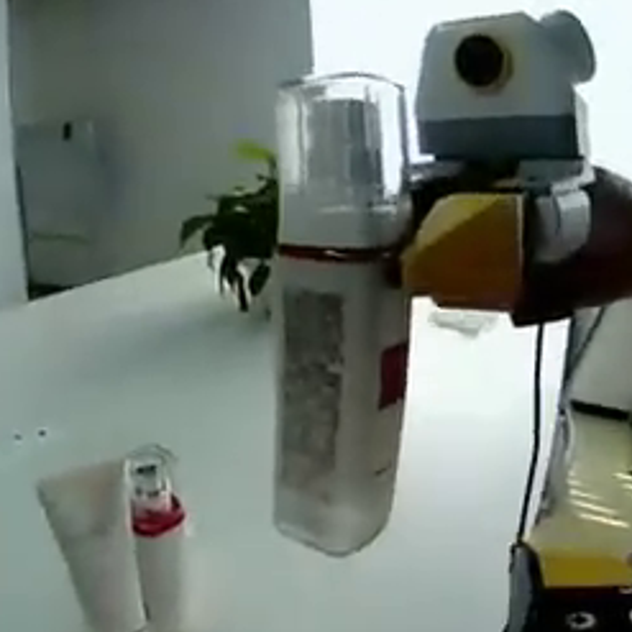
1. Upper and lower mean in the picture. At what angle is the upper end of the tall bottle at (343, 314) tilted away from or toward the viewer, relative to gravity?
5 degrees away
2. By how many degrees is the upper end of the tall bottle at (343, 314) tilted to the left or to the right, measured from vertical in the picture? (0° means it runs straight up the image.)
3 degrees right
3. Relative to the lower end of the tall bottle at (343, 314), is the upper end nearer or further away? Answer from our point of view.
nearer
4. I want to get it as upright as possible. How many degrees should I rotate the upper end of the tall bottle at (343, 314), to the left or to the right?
turn it 1 degree left
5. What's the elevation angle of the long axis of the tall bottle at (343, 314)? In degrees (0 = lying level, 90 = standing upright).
85 degrees
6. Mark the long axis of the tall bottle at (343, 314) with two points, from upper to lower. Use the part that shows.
(345, 75) and (321, 553)
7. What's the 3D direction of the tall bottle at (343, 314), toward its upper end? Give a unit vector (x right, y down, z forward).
(0.04, -0.97, -0.23)
